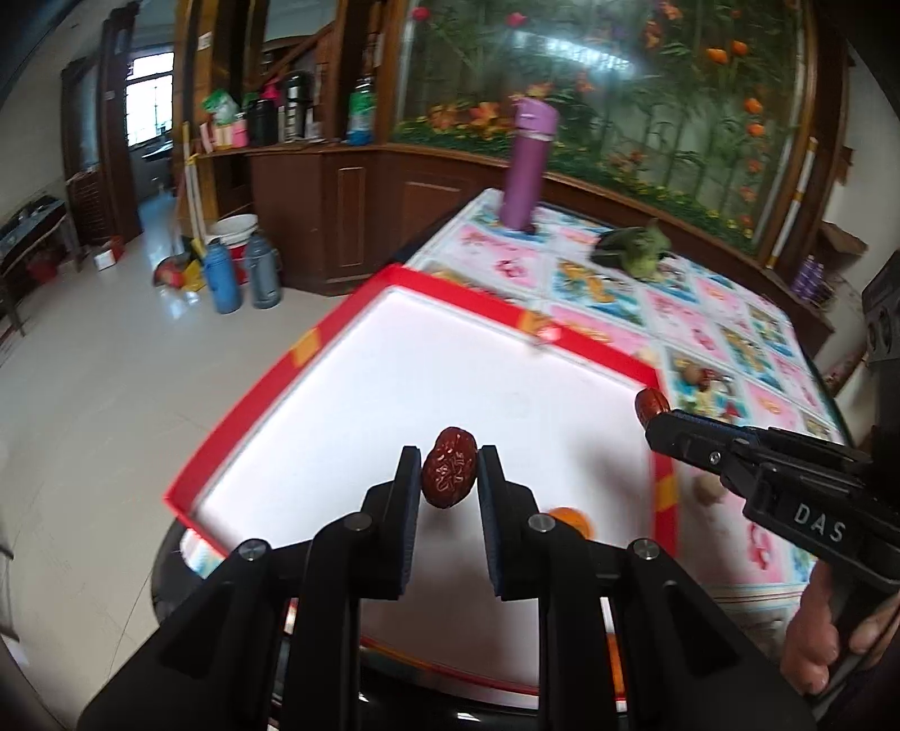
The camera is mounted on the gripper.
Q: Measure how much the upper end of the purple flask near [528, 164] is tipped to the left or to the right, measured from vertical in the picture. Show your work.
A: Ends: upper [541, 98]; lower [513, 230]
Result: 12 degrees right
